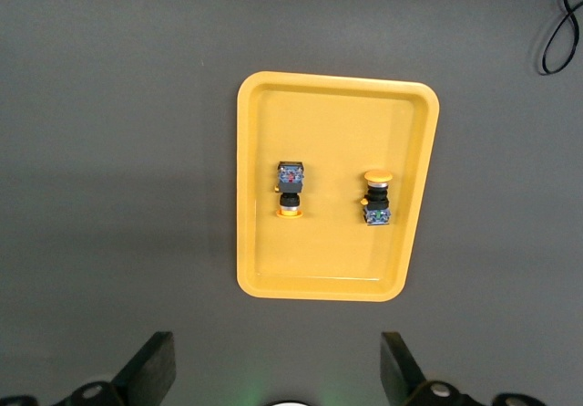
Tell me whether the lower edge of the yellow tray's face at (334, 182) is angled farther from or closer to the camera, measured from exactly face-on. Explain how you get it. Normal (right, down, forward): (0.02, 0.32, -0.95)
Result: Farther.
